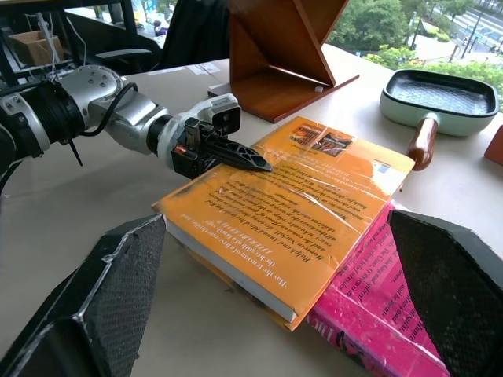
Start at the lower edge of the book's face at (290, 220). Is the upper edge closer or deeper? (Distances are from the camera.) Deeper.
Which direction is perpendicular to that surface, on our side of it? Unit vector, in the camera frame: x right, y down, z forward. [-0.03, -0.77, -0.64]
